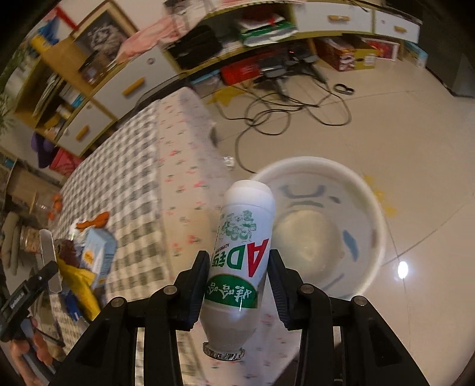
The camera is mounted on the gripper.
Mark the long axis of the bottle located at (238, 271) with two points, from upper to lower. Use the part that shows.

(254, 180) and (221, 360)

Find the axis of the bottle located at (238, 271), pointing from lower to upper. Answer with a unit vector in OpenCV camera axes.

(0.18, -0.82, 0.54)

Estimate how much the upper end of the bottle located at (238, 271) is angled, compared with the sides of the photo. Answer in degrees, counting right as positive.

11

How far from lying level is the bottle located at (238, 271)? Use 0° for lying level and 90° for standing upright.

13 deg.

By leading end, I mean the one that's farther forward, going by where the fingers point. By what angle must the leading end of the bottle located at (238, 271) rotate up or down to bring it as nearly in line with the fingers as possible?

Turn it 47 deg down.

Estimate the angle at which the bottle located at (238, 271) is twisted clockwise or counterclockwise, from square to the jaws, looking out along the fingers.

14 deg clockwise.

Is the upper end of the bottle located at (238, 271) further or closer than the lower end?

Further.

